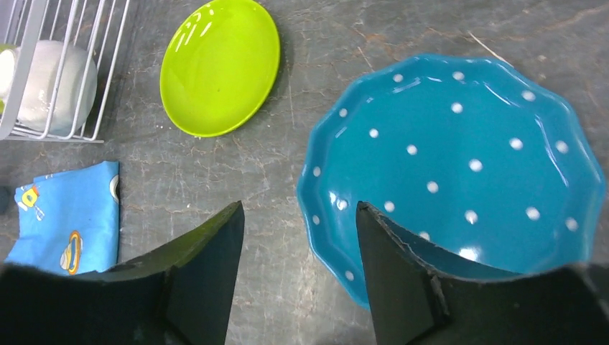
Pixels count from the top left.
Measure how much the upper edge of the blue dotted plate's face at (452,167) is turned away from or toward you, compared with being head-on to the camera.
away by 8°
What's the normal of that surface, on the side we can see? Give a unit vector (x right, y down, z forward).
x=-0.38, y=-0.12, z=-0.92
